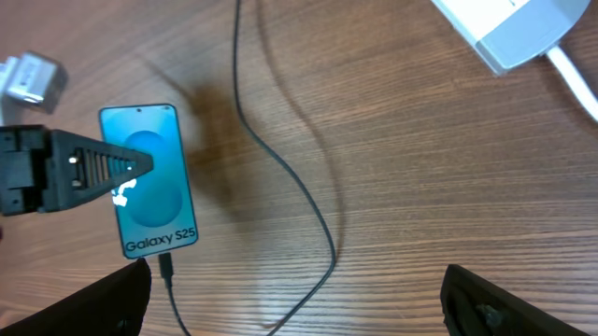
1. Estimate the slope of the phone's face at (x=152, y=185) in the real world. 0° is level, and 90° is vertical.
46°
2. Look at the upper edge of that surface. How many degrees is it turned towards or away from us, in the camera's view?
away from us by 1°
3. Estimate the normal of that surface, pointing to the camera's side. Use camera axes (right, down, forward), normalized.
(0.39, -0.07, -0.92)
